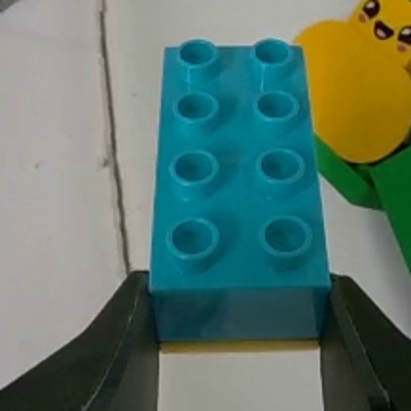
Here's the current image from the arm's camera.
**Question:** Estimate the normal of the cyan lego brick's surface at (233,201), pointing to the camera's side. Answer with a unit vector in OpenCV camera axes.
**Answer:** x=-0.08, y=-0.59, z=-0.81

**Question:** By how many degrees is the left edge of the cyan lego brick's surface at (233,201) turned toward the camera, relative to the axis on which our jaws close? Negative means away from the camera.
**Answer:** -2

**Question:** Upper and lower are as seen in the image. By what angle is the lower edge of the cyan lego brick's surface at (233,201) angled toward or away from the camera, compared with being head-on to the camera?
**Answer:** Toward by 36°.

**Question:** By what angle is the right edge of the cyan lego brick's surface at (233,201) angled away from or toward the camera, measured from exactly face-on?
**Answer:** Toward by 3°.

